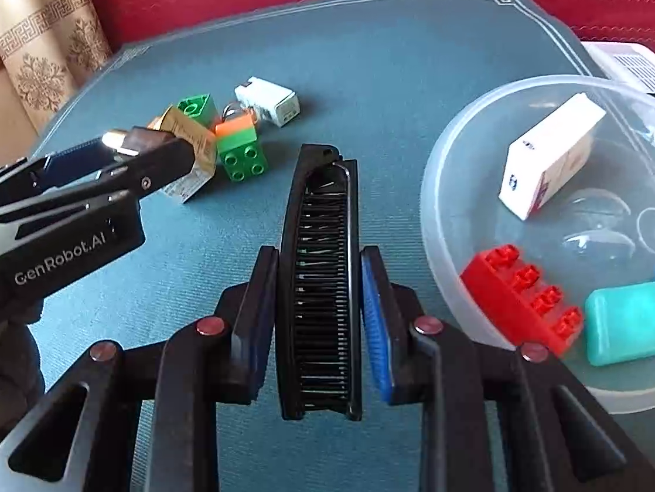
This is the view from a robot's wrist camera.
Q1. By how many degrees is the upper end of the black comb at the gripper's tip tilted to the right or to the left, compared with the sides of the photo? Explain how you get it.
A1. Ends: upper (x=324, y=144); lower (x=315, y=421)
Result: To the right by 2 degrees.

